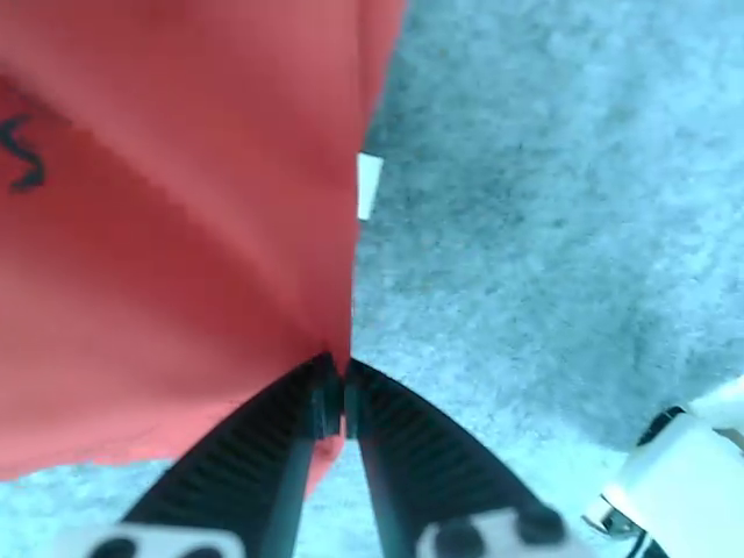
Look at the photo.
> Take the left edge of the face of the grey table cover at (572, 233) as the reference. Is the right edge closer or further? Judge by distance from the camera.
Further.
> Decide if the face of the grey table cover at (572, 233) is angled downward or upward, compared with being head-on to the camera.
Downward.
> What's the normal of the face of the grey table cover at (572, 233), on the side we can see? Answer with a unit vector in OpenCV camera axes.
x=0.30, y=0.51, z=-0.80
